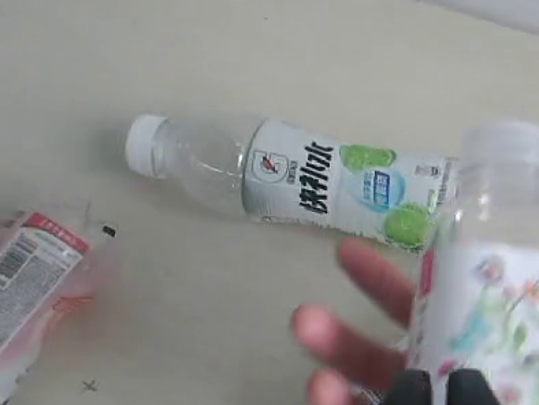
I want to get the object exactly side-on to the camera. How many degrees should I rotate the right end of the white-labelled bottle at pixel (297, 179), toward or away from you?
turn it away from me by 20 deg

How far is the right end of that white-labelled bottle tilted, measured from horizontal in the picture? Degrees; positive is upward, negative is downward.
-11

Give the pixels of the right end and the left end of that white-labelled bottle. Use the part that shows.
(449, 209) and (126, 144)

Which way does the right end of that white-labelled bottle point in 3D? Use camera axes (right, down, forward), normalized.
x=0.92, y=0.19, z=-0.35

